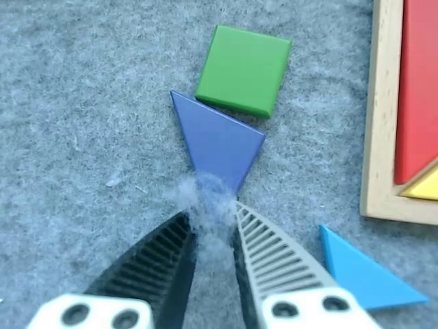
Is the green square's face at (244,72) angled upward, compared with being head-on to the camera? Yep.
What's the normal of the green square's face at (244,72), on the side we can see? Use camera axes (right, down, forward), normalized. (-0.10, -0.13, -0.99)
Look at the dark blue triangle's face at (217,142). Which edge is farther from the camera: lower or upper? The upper edge.
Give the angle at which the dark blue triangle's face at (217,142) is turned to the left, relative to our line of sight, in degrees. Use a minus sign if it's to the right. 7
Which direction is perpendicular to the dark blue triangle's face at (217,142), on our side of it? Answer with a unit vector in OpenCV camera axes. (-0.12, -0.12, -0.99)
